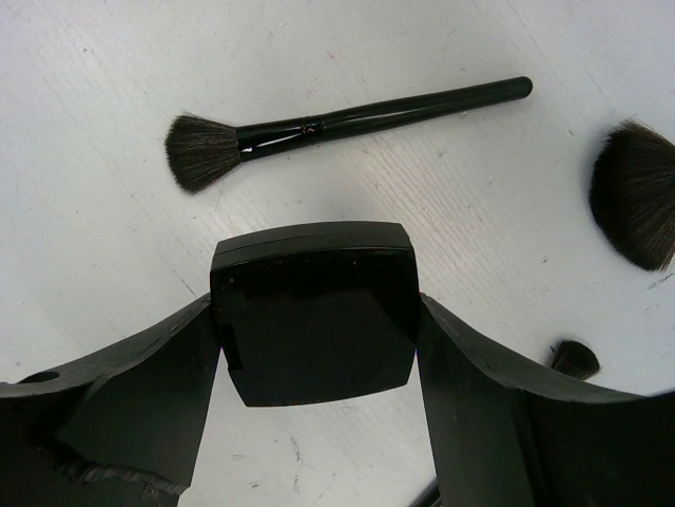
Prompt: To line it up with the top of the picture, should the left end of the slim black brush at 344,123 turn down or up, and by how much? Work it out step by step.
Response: Ends: left 167,160; right 533,85
Result: turn it 11 degrees up

